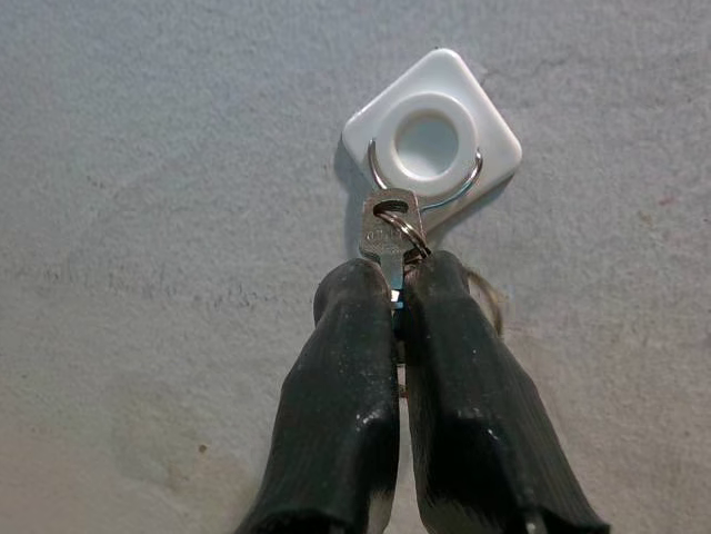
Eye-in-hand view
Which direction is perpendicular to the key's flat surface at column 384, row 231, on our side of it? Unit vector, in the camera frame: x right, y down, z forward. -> x=-0.21, y=-0.60, z=-0.77
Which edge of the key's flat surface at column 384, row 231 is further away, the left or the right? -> the left edge
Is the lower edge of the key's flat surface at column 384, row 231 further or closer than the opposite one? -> closer
